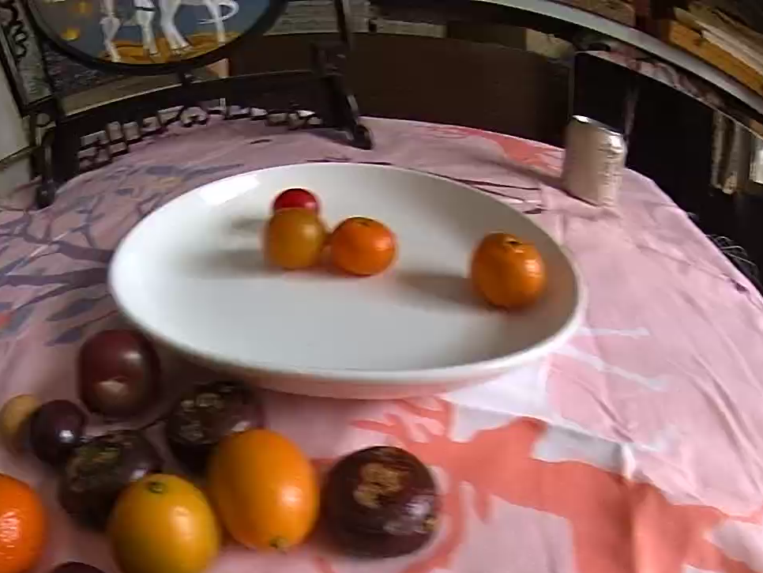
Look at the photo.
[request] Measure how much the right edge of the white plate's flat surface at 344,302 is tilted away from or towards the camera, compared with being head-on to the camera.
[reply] away by 1°
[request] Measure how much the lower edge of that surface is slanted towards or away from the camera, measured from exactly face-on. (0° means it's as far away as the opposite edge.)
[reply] towards by 56°
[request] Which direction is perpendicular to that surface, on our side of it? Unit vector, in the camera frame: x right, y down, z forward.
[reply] x=0.06, y=-0.84, z=-0.53
